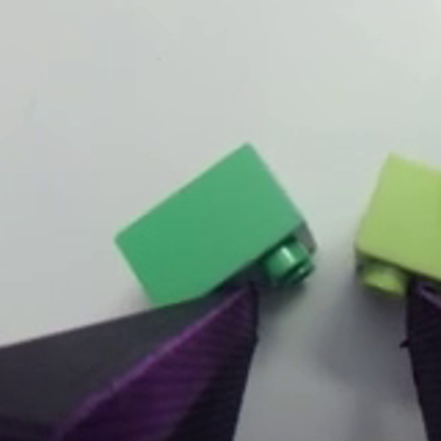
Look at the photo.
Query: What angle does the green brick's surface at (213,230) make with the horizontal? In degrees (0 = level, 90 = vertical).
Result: 4 degrees
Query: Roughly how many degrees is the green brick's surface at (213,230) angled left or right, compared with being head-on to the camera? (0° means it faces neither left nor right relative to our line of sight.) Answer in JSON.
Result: {"direction": "left", "degrees": 12}
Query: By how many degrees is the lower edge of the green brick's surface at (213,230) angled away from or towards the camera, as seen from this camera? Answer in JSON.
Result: {"direction": "towards", "degrees": 6}
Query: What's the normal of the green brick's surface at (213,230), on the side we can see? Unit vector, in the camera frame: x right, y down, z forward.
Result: [-0.20, -0.12, -0.97]
